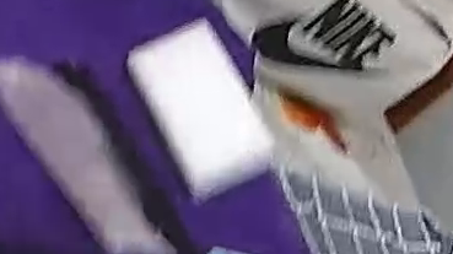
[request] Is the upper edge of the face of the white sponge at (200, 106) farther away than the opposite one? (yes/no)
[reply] yes
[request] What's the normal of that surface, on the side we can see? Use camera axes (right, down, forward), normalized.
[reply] x=0.10, y=-0.37, z=-0.92
